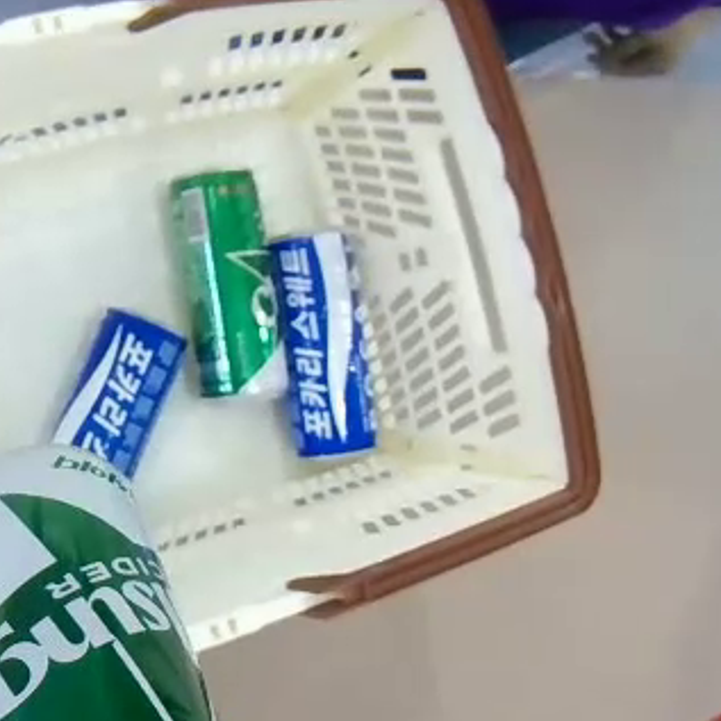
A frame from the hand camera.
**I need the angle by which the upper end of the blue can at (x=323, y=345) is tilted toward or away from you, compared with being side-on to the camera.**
1 deg toward

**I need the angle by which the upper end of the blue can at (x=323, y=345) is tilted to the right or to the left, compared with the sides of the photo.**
8 deg left

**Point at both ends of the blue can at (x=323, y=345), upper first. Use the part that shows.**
(x=306, y=234) and (x=336, y=455)

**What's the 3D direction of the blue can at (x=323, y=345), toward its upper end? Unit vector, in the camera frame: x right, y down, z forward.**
(-0.11, -0.99, -0.04)

